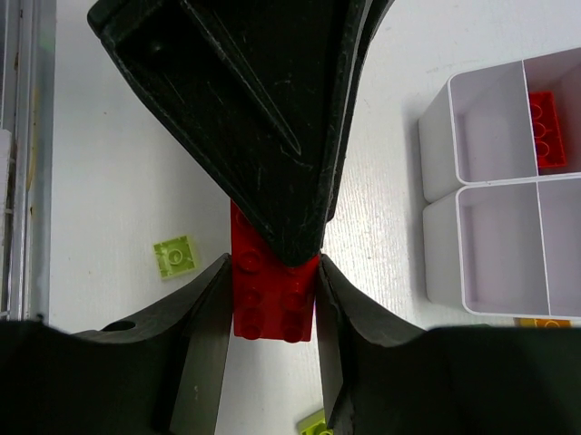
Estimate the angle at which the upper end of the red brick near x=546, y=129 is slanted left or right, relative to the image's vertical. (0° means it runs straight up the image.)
9° left
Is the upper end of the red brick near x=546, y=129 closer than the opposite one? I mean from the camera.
no
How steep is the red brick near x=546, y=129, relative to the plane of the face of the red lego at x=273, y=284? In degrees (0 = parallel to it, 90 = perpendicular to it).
28°
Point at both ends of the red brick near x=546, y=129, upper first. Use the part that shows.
x=540, y=89 and x=552, y=168
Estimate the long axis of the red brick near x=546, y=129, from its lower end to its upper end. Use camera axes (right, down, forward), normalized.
x=-0.01, y=-0.98, z=0.20
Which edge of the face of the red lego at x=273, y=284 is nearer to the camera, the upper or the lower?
the upper edge
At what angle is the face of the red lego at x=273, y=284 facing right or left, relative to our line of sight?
8° left
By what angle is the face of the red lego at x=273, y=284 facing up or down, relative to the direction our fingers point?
33° up
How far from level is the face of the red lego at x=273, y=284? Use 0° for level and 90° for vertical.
28°
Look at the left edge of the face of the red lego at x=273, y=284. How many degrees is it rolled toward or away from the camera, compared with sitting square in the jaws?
4° away from the camera
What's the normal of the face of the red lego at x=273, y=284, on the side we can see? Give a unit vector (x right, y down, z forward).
x=-0.08, y=0.29, z=-0.95
